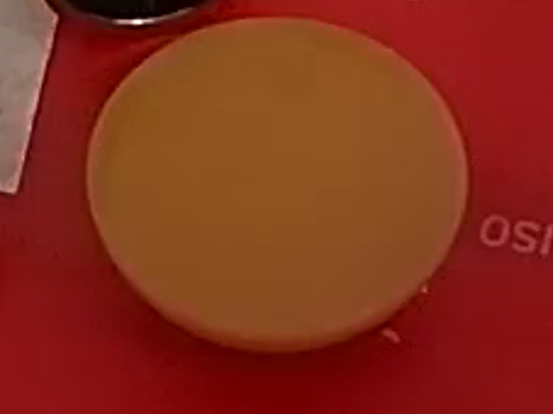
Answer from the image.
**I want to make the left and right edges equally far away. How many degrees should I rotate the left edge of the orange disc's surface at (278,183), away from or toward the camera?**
Turn it 2 degrees away from the camera.

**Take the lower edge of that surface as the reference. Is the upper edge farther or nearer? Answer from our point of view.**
Farther.

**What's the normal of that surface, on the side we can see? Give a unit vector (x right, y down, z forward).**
(0.03, -0.38, -0.92)

